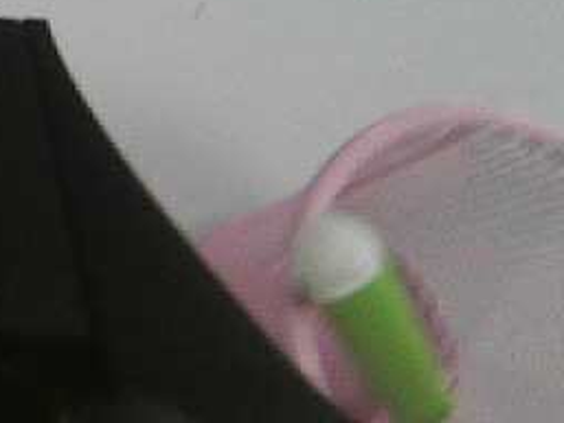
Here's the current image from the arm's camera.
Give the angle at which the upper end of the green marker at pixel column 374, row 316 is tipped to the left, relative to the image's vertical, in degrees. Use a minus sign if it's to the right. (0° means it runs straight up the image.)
30
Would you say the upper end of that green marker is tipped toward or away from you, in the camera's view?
Toward me
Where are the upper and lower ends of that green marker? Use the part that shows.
column 317, row 218 and column 435, row 422
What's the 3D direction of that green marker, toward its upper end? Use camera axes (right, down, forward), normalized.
[-0.33, -0.61, -0.72]
